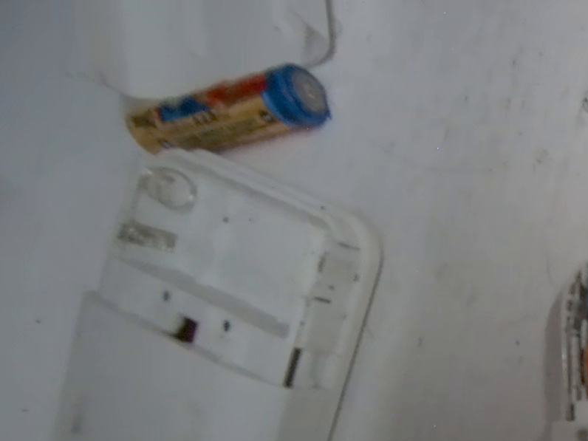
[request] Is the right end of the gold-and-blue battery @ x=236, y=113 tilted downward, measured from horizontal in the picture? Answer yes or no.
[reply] no
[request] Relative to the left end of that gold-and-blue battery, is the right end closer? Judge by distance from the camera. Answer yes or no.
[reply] yes
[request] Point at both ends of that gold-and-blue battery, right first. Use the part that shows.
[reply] x=323, y=88 and x=136, y=140
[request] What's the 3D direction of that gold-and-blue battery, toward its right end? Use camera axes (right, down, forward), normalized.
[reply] [0.69, -0.26, -0.67]
